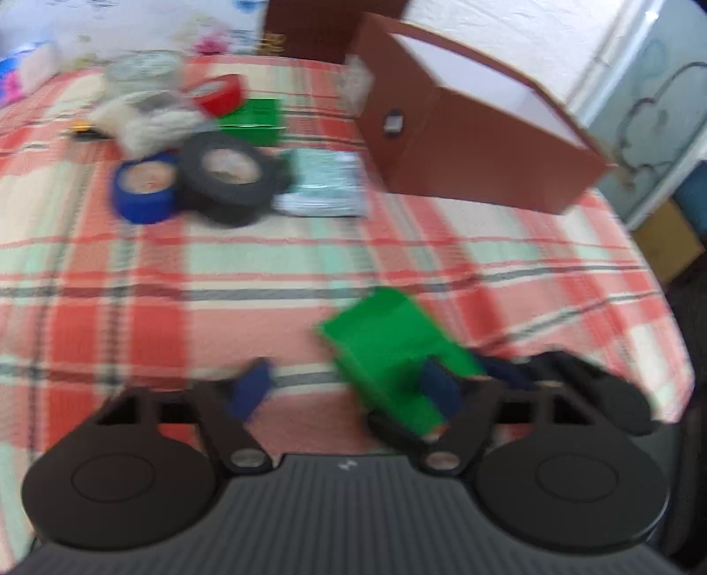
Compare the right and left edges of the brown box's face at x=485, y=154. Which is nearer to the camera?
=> Left.
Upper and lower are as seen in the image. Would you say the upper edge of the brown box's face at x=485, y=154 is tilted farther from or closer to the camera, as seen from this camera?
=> Closer.
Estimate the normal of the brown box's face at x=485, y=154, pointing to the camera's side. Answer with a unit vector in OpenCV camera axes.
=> x=0.21, y=0.90, z=-0.39
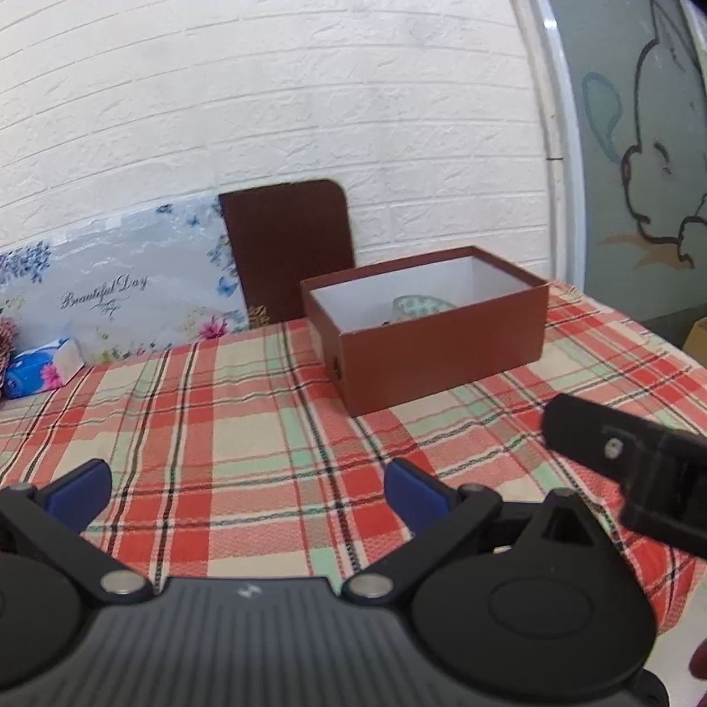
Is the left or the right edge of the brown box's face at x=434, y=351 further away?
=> Right.
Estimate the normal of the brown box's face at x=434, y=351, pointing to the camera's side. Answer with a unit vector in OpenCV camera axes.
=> x=0.32, y=0.47, z=-0.83
